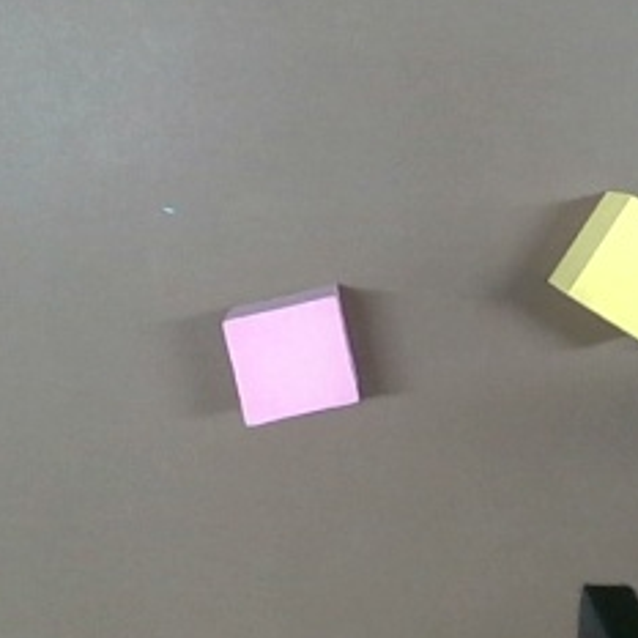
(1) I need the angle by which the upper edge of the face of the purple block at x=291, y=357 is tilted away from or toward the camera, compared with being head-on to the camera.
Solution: Toward by 10 degrees.
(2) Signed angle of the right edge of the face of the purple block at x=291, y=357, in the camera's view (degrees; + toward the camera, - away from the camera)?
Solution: 3
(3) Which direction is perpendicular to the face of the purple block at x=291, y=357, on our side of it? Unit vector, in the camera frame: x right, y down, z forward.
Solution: (-0.03, 0.15, -0.99)
